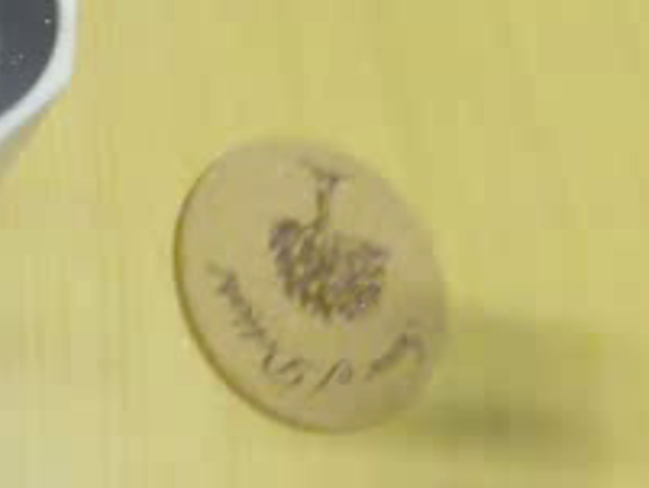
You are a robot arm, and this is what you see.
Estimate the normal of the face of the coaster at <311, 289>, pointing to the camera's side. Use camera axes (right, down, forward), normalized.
x=0.55, y=-0.37, z=-0.75
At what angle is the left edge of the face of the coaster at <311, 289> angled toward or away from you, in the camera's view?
toward by 35 degrees
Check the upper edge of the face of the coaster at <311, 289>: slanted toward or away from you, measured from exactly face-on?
away
